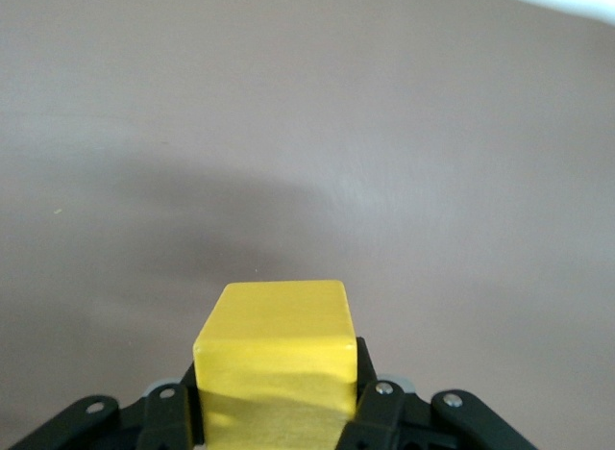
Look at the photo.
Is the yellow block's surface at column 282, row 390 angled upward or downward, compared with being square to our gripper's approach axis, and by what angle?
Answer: Downward by 1 degree
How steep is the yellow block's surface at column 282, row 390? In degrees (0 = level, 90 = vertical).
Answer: 4 degrees
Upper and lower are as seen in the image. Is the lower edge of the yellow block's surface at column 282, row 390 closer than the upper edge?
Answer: No
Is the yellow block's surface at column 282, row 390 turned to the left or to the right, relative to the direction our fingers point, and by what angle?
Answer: To the left by 1 degree
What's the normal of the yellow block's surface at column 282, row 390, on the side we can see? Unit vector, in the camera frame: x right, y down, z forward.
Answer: (-0.02, 0.15, -0.99)
